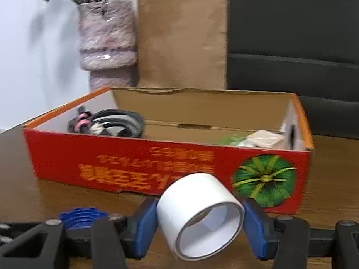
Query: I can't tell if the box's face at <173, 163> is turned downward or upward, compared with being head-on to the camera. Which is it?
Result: Downward.
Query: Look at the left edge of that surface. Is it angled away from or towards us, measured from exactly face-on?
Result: Away from us.
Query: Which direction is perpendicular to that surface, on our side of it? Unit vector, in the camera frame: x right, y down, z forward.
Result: [-0.29, 0.41, -0.87]
